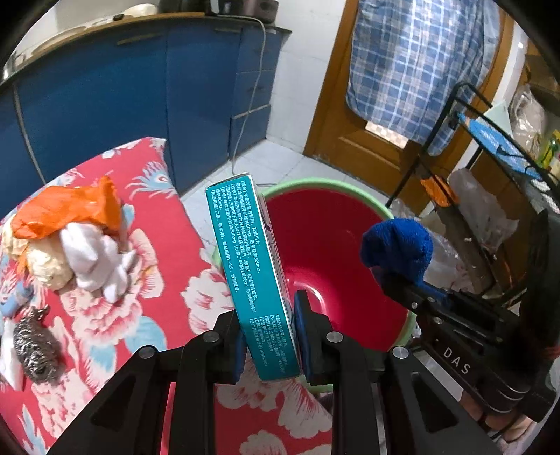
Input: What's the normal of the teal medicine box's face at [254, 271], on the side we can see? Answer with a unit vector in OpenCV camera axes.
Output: (-0.01, -0.02, -1.00)
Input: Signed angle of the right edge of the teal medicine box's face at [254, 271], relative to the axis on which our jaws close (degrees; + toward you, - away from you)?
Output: 3
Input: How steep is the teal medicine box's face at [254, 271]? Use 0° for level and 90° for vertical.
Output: 40 degrees.
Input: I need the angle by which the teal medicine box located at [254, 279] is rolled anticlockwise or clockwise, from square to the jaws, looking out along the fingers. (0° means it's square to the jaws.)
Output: Anticlockwise by 14 degrees.
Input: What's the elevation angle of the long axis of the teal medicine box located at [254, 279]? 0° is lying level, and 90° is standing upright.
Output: 34 degrees.
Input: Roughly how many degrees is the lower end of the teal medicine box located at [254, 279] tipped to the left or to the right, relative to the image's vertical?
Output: To the right by 14 degrees.
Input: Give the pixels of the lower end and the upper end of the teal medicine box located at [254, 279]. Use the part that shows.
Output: [282, 381] and [231, 176]
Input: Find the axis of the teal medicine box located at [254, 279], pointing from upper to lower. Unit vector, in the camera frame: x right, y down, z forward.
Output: (0.22, 0.97, -0.03)
